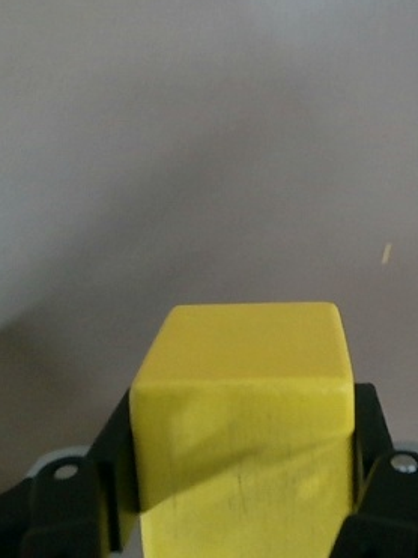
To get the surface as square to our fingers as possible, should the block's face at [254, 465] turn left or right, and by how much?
Turn it 1° right
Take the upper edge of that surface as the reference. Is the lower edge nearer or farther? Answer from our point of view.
Farther
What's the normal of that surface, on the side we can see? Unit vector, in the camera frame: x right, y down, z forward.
(-0.15, 0.20, -0.97)
